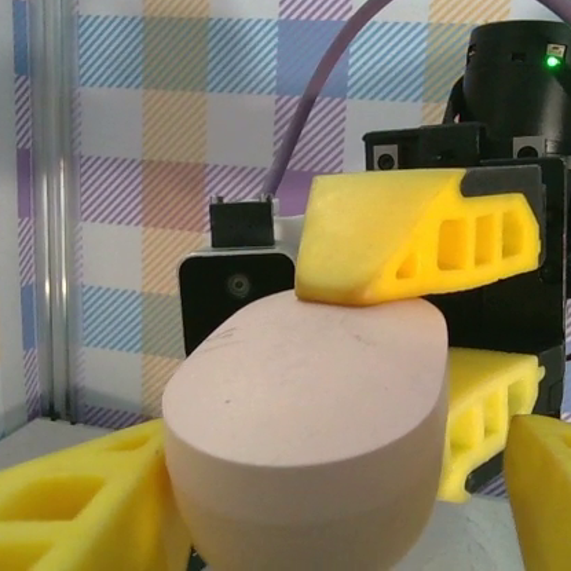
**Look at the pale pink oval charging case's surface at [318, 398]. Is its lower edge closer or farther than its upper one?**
Closer

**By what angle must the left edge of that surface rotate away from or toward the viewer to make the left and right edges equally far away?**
Turn it away from the viewer by 1°

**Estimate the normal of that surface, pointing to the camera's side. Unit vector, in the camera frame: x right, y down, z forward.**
(0.00, -0.92, -0.39)

